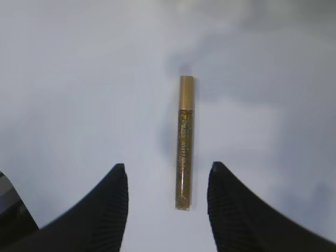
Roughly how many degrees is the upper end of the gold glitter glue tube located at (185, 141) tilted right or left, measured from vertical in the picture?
Right by 2 degrees.
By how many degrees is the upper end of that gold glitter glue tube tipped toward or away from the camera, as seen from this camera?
Toward the camera by 9 degrees.
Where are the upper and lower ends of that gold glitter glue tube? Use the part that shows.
(187, 76) and (183, 209)
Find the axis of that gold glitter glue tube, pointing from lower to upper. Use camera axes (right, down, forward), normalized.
x=0.03, y=-1.00, z=-0.09
